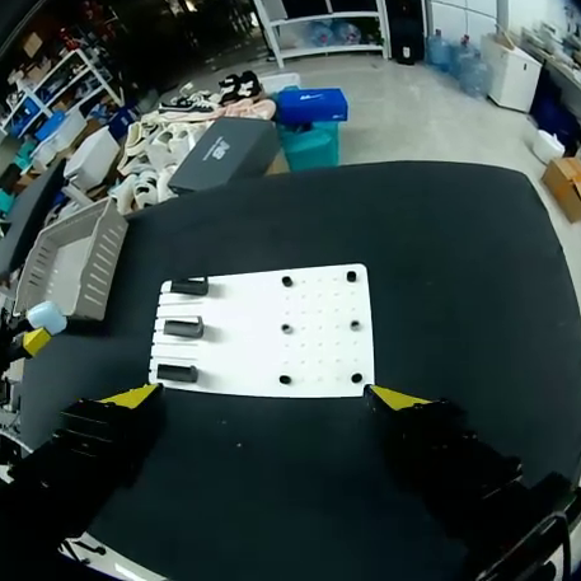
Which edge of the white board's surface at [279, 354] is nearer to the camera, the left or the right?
Right.
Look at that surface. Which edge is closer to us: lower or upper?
Lower.
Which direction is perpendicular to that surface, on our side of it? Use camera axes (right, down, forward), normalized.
[-0.20, -0.36, -0.91]
